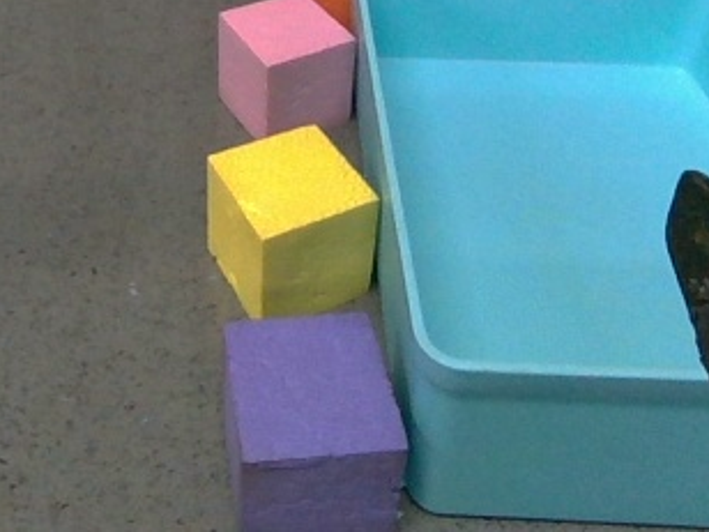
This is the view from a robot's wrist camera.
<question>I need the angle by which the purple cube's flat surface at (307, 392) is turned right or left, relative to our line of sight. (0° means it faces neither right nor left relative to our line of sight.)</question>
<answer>4° right</answer>
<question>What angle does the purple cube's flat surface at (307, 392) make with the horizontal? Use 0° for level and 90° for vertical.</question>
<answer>1°</answer>
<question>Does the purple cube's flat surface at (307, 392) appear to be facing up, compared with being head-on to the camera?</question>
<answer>Yes</answer>
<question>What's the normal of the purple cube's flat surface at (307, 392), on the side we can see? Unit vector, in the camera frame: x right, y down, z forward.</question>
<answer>[0.09, -0.67, -0.73]</answer>
